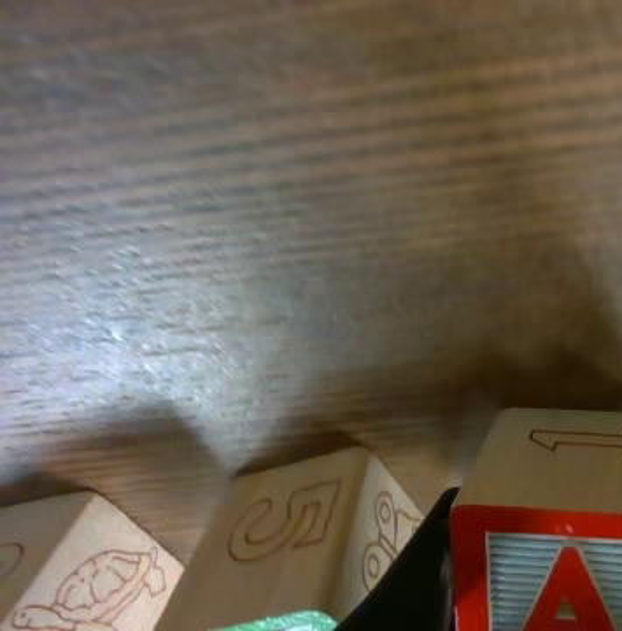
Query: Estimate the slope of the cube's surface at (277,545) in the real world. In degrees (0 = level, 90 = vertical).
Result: 89 degrees.
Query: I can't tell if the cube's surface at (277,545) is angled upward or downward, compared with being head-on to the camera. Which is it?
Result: Up.
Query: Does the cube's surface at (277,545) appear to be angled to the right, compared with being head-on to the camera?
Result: No.
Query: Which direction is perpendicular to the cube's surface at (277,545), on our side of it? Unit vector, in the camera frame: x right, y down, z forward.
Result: [-0.45, -0.80, -0.41]
